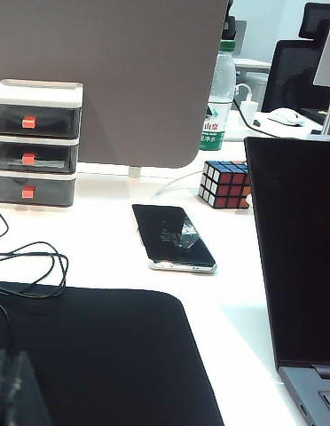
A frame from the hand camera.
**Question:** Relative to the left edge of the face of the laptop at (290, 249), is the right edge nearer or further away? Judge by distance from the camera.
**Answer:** further away

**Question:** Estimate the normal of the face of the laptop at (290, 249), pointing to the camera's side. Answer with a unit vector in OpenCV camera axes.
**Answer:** x=0.16, y=-0.12, z=-0.98

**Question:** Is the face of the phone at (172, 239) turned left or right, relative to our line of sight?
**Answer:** right

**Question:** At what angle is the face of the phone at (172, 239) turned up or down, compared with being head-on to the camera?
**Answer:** up by 62 deg

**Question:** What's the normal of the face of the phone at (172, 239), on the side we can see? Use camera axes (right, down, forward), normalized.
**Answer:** x=0.16, y=-0.90, z=-0.41

